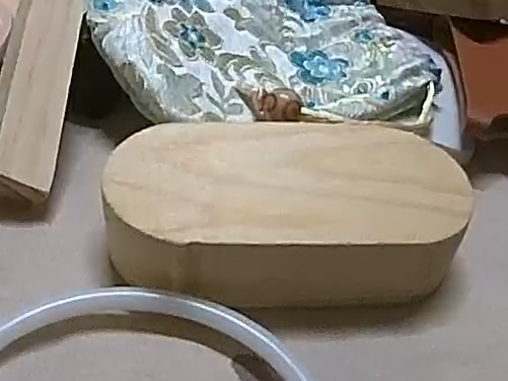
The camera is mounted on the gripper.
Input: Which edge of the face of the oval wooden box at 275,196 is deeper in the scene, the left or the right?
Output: right
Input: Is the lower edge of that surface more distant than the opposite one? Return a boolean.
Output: false
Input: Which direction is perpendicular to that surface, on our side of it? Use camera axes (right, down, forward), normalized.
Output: [0.11, -0.71, -0.70]
